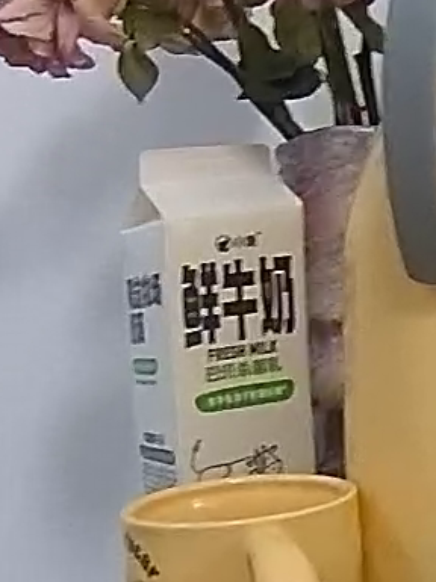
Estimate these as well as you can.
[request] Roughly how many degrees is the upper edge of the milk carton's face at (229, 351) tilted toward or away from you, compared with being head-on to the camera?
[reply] 0°
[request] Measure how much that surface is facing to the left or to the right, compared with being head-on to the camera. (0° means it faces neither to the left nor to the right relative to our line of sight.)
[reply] 20° right
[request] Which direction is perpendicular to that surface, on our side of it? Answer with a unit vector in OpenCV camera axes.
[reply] x=0.34, y=-0.05, z=-0.94
